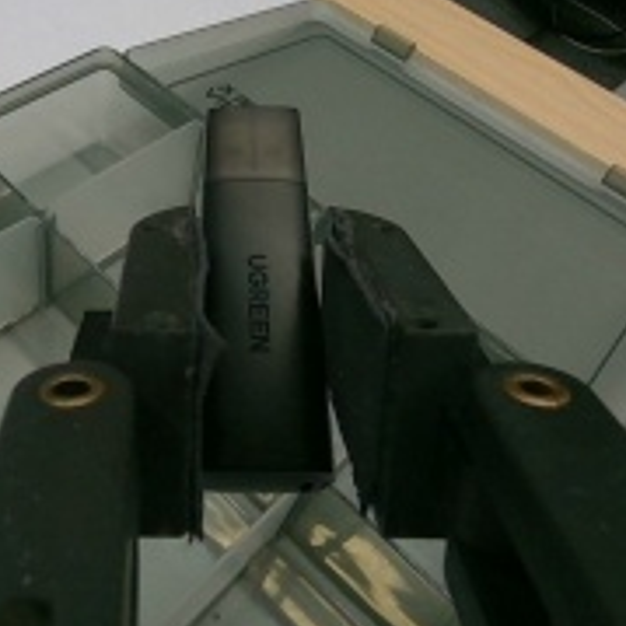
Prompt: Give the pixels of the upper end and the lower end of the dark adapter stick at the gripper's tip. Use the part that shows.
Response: (253, 107) and (272, 491)

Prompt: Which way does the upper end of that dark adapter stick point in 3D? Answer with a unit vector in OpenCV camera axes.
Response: [-0.06, -0.97, 0.24]

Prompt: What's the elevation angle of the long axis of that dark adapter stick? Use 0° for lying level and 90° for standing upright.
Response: 20 deg

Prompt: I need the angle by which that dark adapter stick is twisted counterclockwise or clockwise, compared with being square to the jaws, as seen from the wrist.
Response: counterclockwise by 2 deg

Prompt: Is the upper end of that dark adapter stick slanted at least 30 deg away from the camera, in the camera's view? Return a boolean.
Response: false

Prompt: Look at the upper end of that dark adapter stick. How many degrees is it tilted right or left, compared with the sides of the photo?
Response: left by 3 deg

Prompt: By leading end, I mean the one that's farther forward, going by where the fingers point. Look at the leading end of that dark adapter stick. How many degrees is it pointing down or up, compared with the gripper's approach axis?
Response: up by 51 deg

